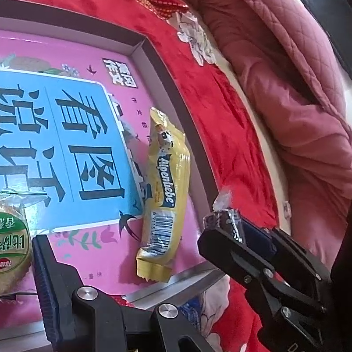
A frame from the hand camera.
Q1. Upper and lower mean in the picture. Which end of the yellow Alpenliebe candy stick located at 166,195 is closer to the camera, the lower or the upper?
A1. Lower

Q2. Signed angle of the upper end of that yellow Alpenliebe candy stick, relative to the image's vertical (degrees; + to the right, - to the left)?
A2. 7

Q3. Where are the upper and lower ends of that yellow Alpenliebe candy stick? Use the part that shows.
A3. 170,108 and 150,281

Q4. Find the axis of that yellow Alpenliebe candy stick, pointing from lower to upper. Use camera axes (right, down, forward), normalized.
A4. [0.07, -0.92, 0.38]

